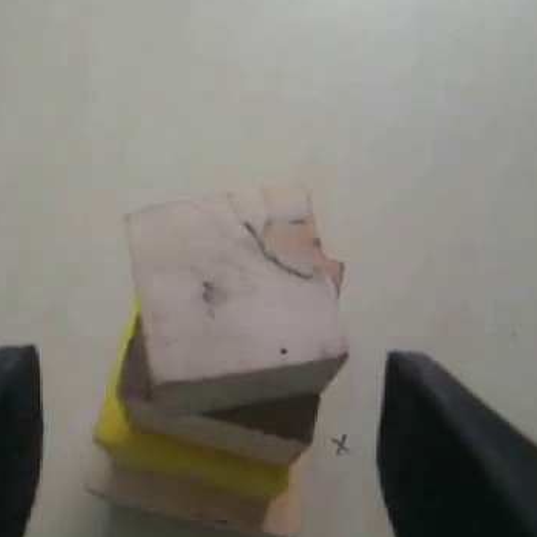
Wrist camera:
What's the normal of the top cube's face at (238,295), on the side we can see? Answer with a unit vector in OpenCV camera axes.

(0.11, -0.31, -0.94)

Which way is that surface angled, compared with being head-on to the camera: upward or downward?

Upward

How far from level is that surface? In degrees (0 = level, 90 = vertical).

1 deg

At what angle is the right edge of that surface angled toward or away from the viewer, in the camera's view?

4 deg away from the viewer

